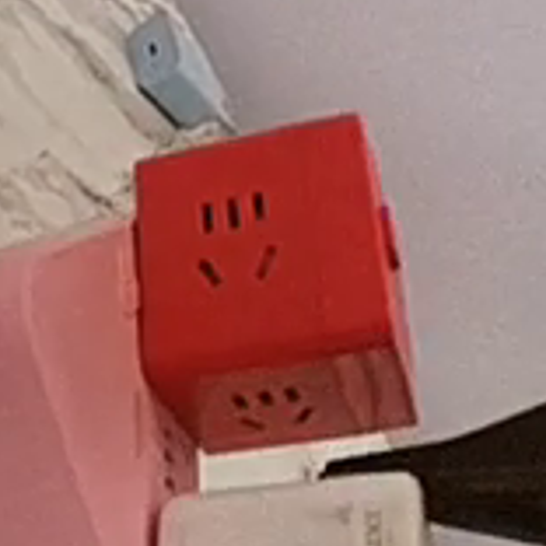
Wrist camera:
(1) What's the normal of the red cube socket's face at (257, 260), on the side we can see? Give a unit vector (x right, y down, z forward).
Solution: (-0.20, -0.48, -0.85)
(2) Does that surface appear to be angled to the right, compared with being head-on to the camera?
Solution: no
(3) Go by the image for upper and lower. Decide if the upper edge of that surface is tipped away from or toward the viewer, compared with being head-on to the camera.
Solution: away
